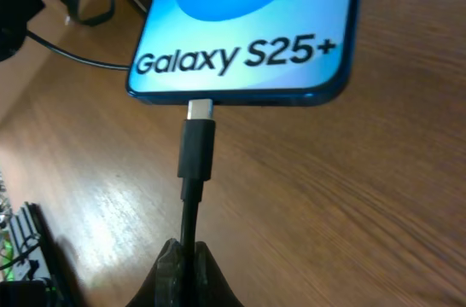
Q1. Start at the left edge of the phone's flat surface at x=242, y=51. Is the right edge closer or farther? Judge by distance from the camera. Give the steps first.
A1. Normal (right, down, forward): x=-0.35, y=-0.28, z=-0.90
Result: Closer

